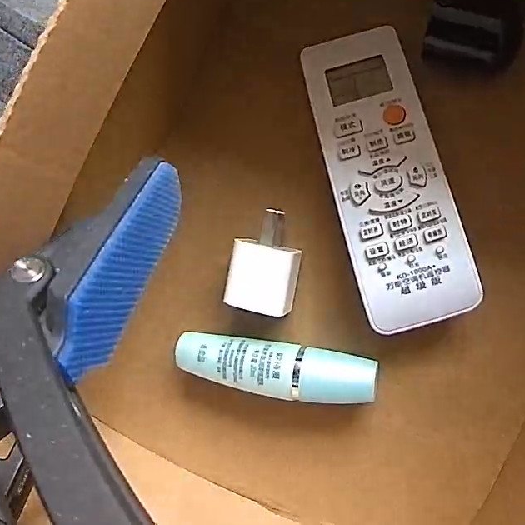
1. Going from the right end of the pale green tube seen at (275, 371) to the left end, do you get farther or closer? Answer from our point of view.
farther
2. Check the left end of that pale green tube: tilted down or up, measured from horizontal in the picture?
up
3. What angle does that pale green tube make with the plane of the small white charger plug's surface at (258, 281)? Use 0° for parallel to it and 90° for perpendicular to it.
2°
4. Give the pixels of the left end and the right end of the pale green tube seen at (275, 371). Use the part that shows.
(174, 348) and (377, 384)
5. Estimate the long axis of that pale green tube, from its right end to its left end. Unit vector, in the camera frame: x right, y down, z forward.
[-0.95, -0.13, 0.29]
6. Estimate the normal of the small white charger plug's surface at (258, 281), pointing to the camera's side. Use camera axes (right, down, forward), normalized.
[-0.26, 0.03, -0.97]
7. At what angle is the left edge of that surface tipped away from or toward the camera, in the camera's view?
away by 15°
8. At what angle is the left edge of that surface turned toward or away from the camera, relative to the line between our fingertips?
away by 3°
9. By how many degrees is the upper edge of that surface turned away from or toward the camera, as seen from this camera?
toward by 4°
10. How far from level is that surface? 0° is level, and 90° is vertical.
3°
